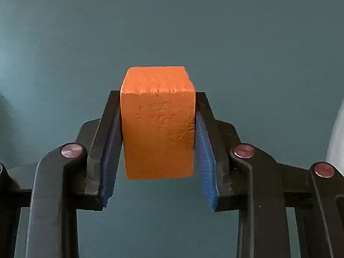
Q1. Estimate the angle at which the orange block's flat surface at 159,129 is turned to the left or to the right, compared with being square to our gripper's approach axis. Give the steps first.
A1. Normal (right, down, forward): x=0.07, y=0.43, z=-0.90
Fingers: x=-0.06, y=-0.59, z=0.80
Result: 0°

